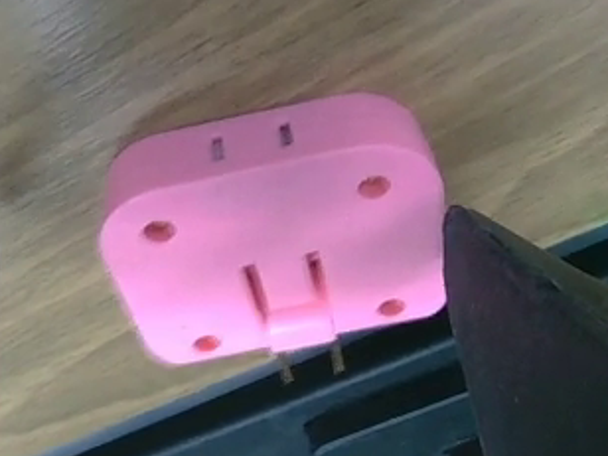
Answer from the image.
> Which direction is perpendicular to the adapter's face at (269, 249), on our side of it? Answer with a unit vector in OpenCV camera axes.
[0.13, 0.68, -0.72]
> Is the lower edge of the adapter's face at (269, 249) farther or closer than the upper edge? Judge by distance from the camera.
Farther
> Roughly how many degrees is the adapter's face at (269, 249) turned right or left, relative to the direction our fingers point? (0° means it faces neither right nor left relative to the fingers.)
Right by 4°
